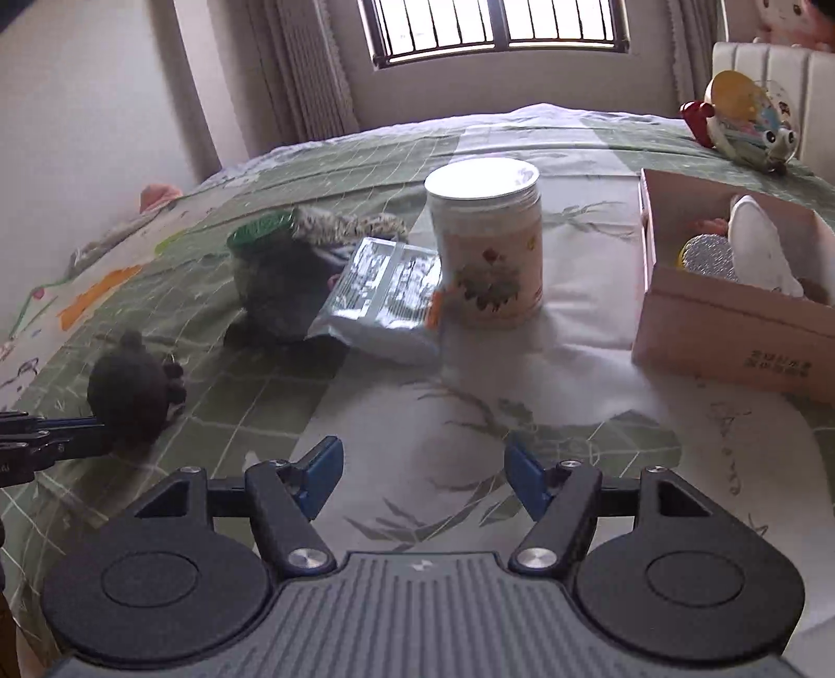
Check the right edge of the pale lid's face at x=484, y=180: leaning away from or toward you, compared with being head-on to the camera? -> toward
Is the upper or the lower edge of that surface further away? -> upper
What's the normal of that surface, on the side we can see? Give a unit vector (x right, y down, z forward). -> x=-0.20, y=-0.70, z=-0.68
